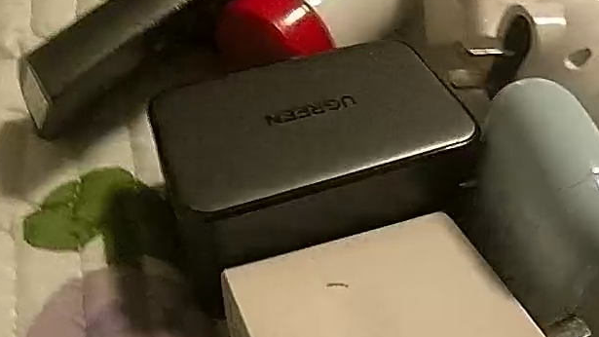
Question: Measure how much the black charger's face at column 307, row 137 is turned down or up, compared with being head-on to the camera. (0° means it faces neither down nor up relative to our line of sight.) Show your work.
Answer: Normal (right, down, forward): [0.03, -0.63, -0.78]
Result: Up by 42°

